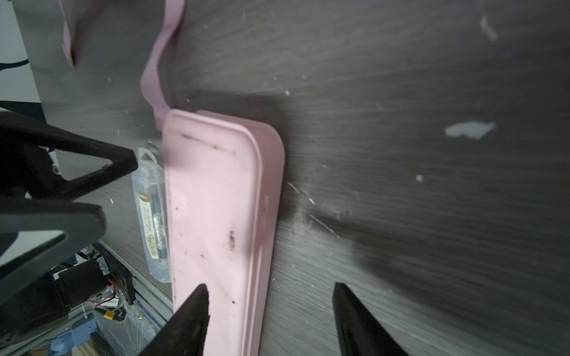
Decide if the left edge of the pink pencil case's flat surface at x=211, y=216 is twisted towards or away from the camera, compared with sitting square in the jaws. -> away from the camera
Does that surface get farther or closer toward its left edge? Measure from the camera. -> farther
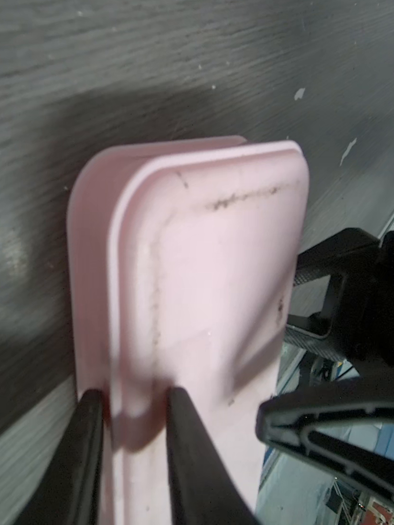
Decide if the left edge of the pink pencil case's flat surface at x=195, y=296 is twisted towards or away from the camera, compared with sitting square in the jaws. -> towards the camera
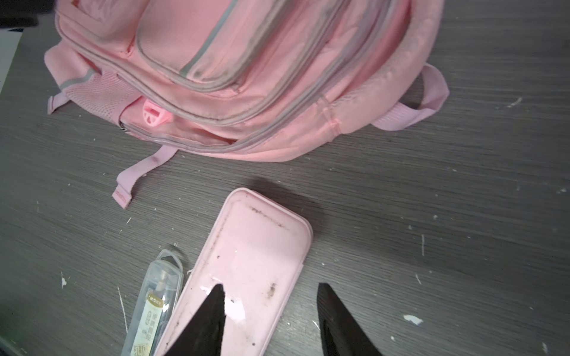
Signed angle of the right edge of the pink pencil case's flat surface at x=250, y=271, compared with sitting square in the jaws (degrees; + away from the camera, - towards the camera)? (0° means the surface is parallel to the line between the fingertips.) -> -16
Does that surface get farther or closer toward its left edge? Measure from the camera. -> farther
